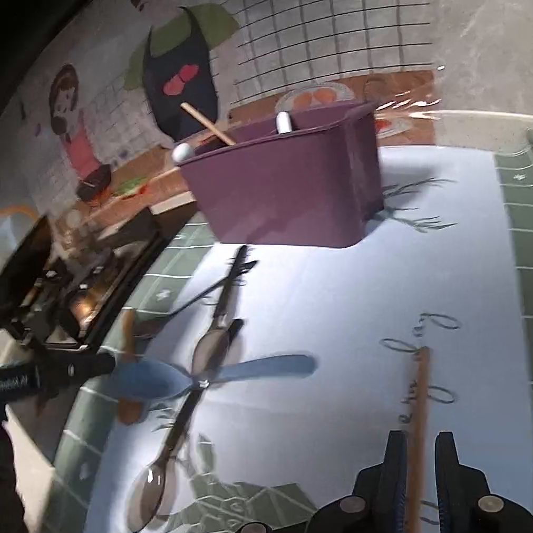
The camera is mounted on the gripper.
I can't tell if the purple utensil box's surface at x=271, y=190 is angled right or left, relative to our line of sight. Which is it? left
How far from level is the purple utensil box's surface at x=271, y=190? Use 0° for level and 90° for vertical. 88°
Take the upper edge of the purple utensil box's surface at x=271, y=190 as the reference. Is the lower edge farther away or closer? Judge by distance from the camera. farther away
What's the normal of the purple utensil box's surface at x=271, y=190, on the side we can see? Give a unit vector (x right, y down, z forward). (-0.52, 0.67, -0.53)
